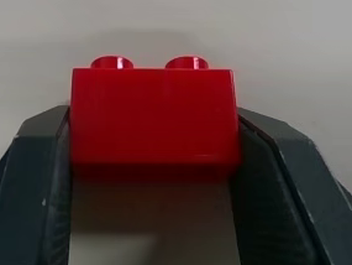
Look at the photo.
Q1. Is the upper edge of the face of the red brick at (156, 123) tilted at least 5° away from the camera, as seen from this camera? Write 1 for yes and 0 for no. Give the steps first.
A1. Normal (right, down, forward): (0.08, -0.29, -0.95)
Result: 1

